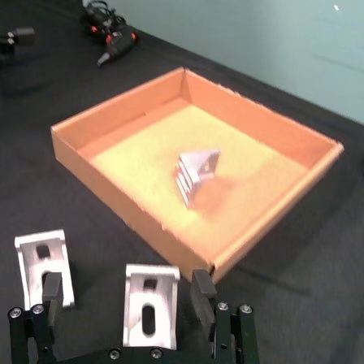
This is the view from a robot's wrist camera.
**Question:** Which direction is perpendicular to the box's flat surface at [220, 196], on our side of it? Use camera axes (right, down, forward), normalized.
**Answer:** x=0.18, y=-0.68, z=-0.71

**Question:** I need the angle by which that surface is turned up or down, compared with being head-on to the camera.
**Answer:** Up by 42 degrees

